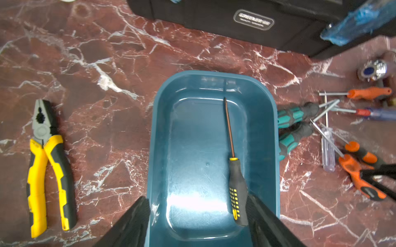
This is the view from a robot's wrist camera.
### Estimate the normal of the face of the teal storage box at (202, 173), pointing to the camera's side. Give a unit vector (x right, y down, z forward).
x=0.14, y=-0.09, z=-0.99

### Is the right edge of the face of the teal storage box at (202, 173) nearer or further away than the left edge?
further away

